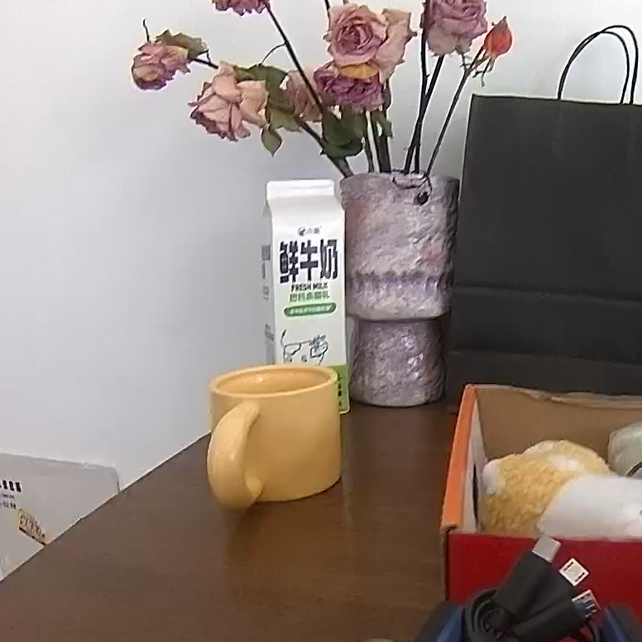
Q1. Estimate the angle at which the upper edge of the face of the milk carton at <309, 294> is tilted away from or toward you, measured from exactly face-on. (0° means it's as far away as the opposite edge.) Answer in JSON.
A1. {"direction": "toward", "degrees": 4}

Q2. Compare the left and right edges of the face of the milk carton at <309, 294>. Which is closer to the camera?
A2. The left edge.

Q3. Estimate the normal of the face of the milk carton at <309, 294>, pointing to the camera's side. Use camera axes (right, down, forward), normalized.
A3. x=0.24, y=0.10, z=-0.96

